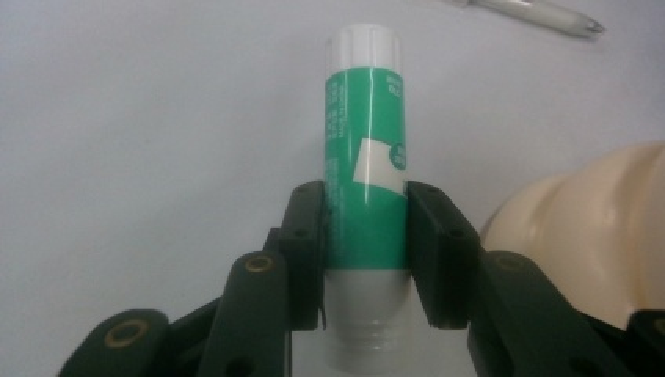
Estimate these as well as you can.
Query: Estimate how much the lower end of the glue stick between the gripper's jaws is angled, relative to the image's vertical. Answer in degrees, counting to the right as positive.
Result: 1
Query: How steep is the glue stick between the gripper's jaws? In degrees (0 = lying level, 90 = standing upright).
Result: 8 degrees
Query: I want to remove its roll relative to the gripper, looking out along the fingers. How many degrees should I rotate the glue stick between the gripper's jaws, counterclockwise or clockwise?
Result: Turn it CW by 1 degree
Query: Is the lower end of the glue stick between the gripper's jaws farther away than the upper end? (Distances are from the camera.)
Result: No
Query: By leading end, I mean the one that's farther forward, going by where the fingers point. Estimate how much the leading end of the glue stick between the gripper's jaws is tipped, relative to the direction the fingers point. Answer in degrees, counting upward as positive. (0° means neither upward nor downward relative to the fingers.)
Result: 65
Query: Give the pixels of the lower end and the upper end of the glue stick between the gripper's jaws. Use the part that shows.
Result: (x=368, y=373) and (x=359, y=24)
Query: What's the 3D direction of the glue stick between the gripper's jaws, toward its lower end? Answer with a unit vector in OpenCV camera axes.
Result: [0.01, 0.99, -0.14]
